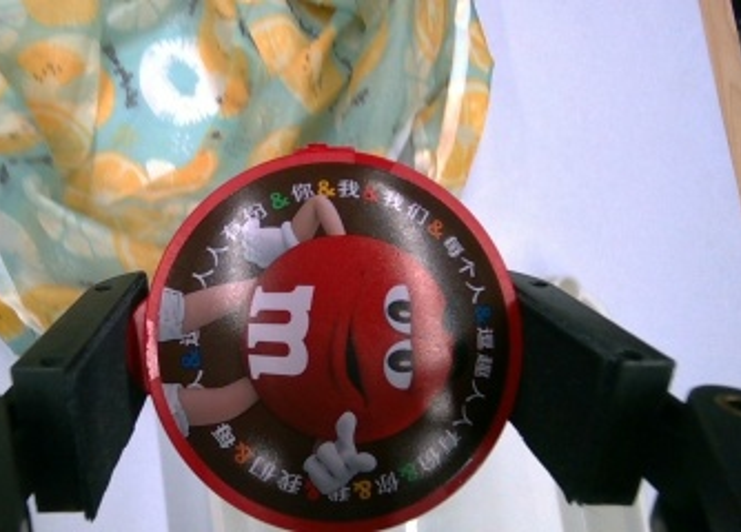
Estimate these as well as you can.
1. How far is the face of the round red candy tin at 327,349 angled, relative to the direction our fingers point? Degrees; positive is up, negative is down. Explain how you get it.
Normal (right, down, forward): [0.22, 0.02, -0.98]
Fingers: [-0.19, -0.31, 0.93]
Result: 17
